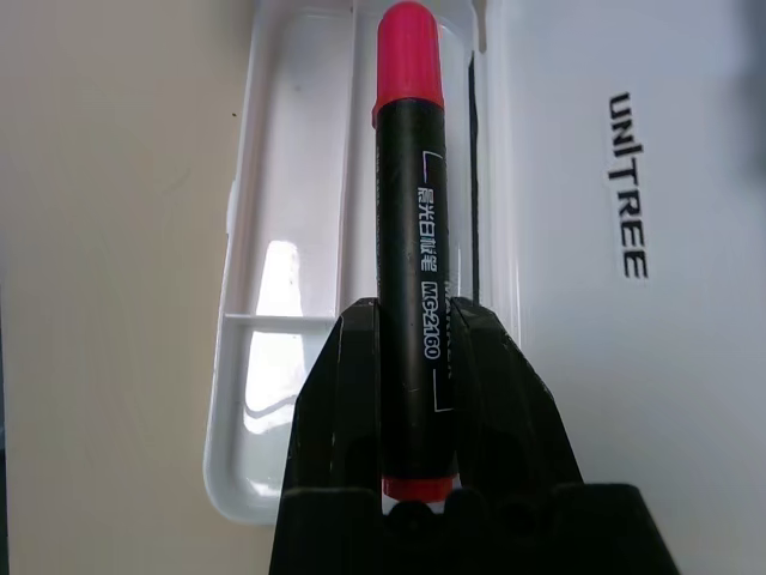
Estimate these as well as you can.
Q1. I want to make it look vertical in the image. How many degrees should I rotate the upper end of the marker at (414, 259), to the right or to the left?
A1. Turn it right by 2°.

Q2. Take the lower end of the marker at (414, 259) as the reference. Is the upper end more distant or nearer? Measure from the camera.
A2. More distant.

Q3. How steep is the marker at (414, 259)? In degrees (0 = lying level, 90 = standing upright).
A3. 3°.

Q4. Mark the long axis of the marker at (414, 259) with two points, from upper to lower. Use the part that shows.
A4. (404, 2) and (422, 502)

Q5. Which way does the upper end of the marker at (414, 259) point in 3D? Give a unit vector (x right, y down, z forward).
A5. (-0.02, -0.98, 0.18)

